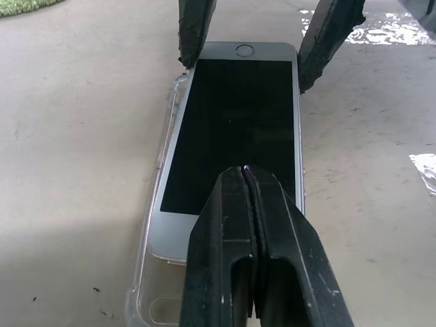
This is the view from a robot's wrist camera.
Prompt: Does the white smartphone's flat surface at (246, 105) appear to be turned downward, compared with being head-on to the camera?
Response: no

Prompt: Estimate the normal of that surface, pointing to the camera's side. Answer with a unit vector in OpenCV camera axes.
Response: x=-0.03, y=-0.46, z=-0.89

